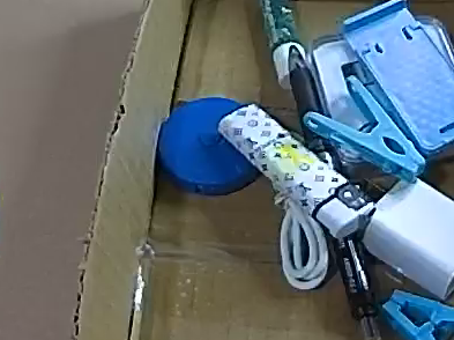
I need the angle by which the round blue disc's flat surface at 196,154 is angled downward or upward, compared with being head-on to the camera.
Up by 31°
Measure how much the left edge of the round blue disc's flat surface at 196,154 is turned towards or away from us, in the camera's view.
Away by 7°
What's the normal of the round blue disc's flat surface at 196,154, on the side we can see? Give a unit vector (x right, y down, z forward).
x=-0.07, y=-0.50, z=-0.86
